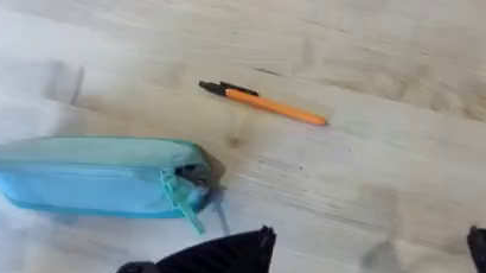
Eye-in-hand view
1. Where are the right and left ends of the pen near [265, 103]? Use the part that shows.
[326, 124] and [198, 81]
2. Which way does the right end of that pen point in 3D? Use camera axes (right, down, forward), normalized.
x=0.85, y=0.29, z=-0.45
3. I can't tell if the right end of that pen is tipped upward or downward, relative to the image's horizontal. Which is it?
down
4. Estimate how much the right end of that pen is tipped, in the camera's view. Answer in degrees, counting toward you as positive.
26
